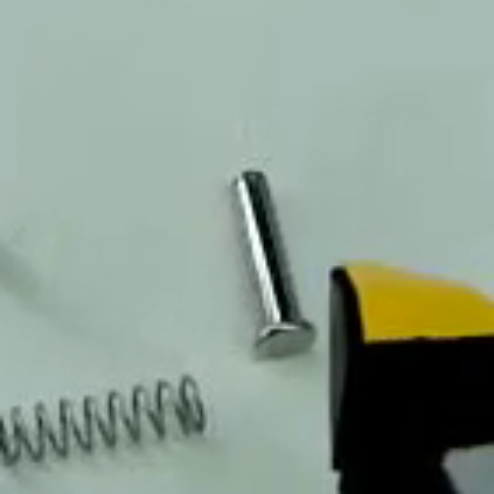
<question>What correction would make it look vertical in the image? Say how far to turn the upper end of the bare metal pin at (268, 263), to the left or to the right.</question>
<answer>Turn it to the right by 12°</answer>
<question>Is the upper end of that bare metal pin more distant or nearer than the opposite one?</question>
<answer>More distant</answer>
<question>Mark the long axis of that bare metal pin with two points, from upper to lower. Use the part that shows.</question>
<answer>(247, 170) and (288, 355)</answer>
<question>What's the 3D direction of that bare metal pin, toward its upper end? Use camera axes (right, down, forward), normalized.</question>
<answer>[-0.16, -0.79, 0.59]</answer>
